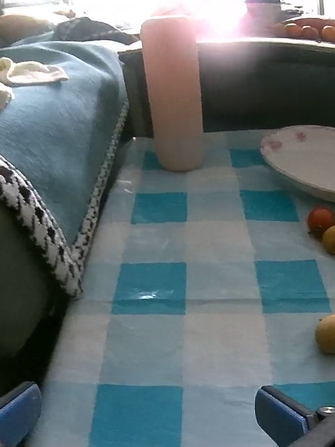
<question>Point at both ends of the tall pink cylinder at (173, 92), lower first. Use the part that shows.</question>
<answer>(180, 171) and (166, 16)</answer>
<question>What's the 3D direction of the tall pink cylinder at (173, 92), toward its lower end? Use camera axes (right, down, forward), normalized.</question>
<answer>(0.07, 0.81, 0.58)</answer>
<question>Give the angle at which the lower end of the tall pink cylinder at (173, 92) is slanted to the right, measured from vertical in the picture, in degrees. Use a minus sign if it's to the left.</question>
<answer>5</answer>
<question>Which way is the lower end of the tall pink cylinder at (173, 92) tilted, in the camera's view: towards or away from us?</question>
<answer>away</answer>
